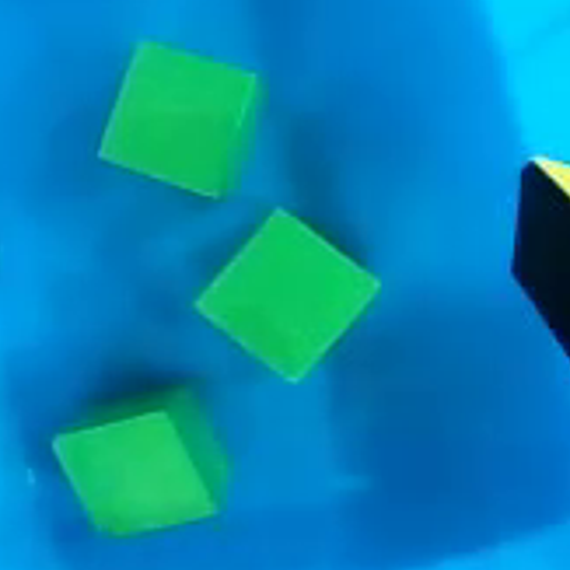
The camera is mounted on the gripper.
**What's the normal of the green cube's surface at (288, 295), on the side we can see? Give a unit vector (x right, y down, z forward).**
[0.00, 0.09, -1.00]

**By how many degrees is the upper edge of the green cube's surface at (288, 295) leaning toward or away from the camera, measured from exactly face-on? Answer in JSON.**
{"direction": "toward", "degrees": 6}

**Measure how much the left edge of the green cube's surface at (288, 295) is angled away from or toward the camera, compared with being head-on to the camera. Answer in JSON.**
{"direction": "none", "degrees": 0}

